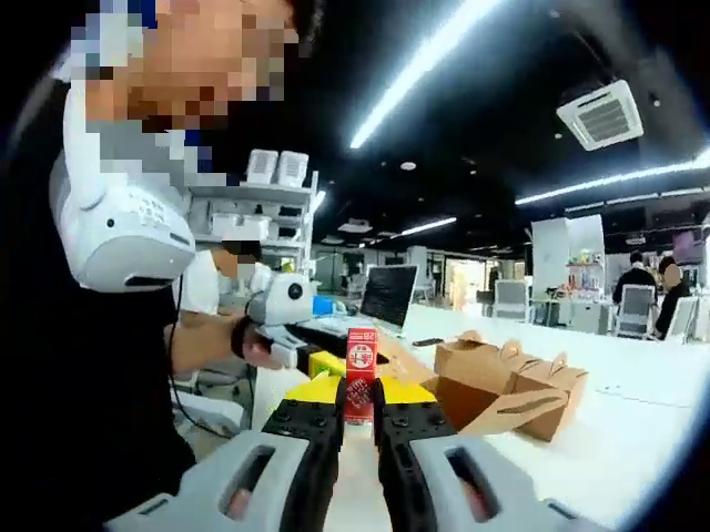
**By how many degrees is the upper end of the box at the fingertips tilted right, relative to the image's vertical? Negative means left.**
4

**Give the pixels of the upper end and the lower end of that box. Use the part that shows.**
[363, 328] and [357, 422]

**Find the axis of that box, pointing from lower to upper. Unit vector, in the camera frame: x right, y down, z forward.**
[0.07, -0.90, 0.42]

